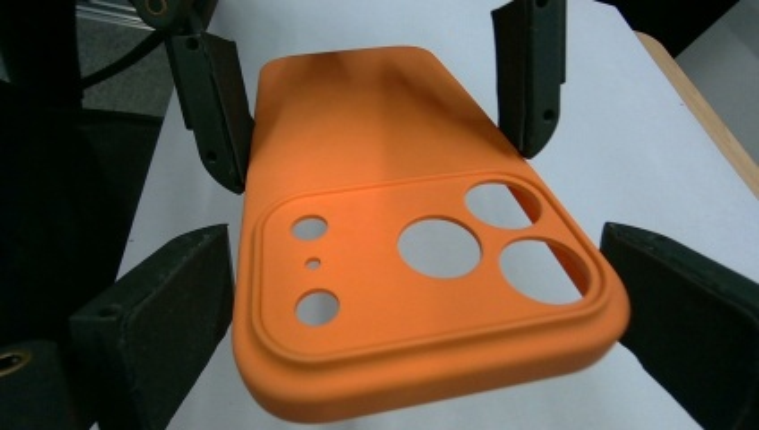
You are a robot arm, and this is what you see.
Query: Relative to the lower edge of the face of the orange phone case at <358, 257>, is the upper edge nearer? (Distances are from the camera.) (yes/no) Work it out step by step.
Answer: Normal (right, down, forward): [-0.01, -0.74, -0.67]
Result: no
